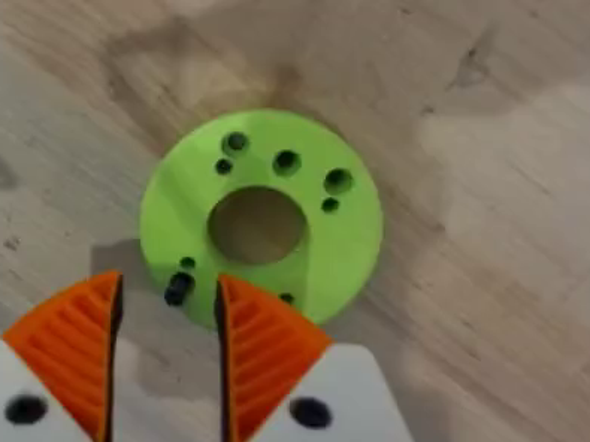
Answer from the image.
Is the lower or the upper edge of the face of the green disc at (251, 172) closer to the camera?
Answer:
Upper
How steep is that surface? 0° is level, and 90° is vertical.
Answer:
5 degrees
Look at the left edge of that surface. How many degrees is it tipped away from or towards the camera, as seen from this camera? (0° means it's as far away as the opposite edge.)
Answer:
Towards by 4 degrees
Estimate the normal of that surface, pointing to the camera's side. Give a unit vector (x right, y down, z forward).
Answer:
(0.14, 0.32, -0.94)
